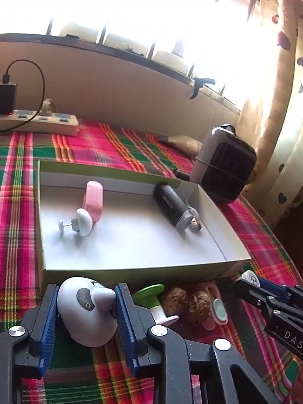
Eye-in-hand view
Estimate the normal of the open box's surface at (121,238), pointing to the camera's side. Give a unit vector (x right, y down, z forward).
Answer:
(0.42, -0.76, -0.50)
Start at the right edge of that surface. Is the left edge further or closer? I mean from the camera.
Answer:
Closer
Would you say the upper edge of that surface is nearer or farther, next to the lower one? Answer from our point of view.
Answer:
Farther
